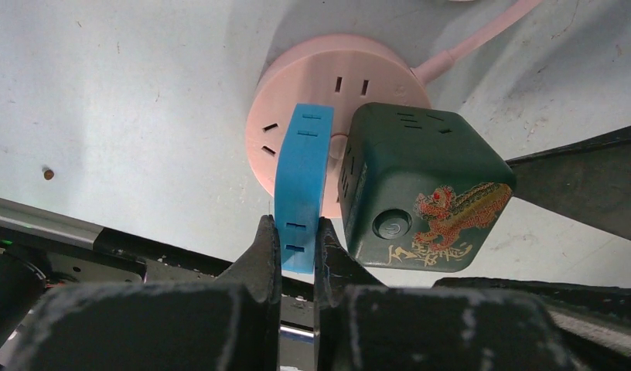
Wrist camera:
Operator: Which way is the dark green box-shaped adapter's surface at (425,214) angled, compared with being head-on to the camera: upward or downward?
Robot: downward
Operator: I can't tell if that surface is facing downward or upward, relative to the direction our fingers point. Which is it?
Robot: upward
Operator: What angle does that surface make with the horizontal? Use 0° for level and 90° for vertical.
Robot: 2 deg
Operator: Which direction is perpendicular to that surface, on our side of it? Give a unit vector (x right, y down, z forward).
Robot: (0.05, 0.56, -0.83)
